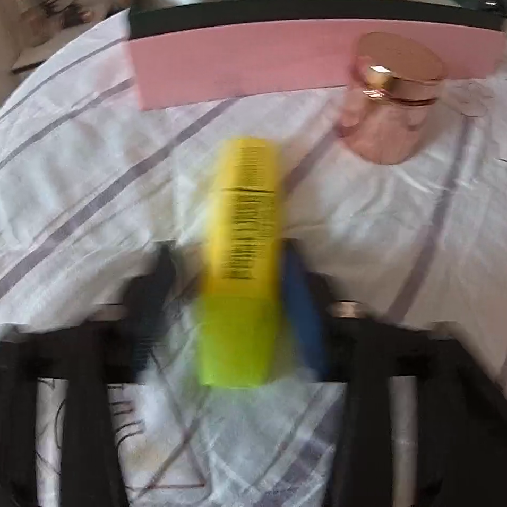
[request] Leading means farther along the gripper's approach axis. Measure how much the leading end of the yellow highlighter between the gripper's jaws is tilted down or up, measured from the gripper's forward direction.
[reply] 36 deg up
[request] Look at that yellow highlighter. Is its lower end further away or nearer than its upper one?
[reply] Nearer
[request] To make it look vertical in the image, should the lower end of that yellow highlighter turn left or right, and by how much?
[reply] Turn it 2 deg right
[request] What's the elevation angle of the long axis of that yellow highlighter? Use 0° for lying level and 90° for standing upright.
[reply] 3 deg
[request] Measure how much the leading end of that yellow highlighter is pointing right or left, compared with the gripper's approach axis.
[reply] 5 deg right
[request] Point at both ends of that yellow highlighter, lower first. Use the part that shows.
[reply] [237, 388] and [248, 138]
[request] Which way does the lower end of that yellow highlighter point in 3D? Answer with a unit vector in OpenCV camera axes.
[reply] [-0.02, 0.92, -0.39]
